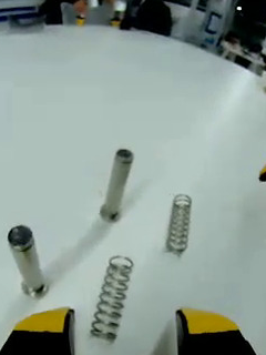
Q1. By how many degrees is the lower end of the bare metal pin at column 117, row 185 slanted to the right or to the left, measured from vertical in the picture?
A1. left by 14°

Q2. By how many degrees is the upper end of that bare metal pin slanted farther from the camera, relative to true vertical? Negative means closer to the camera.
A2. 0

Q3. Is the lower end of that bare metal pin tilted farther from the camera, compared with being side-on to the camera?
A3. yes

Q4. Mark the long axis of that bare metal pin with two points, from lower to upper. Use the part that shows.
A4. column 108, row 221 and column 126, row 149

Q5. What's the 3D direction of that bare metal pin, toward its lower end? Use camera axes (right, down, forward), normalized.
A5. [-0.22, 0.73, 0.65]

